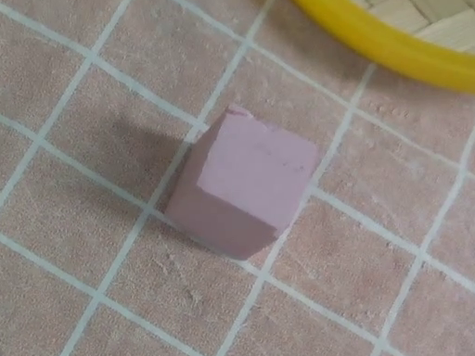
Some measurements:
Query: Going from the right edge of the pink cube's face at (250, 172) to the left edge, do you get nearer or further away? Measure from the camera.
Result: nearer
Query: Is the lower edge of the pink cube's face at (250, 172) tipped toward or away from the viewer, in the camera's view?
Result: toward
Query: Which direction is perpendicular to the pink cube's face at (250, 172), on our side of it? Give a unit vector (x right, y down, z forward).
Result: (0.39, -0.36, -0.85)
